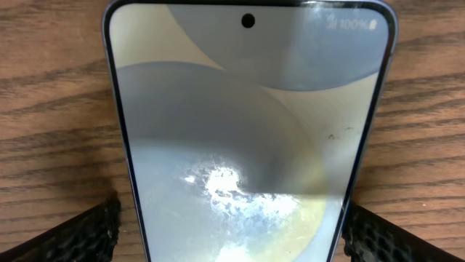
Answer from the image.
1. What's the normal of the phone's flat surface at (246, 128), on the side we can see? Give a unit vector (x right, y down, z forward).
(-0.01, 0.41, -0.91)
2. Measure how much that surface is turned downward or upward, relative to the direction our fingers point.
2 degrees up.
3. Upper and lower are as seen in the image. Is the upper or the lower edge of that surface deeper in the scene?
Lower.
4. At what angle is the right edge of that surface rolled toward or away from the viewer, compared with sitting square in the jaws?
0 degrees.
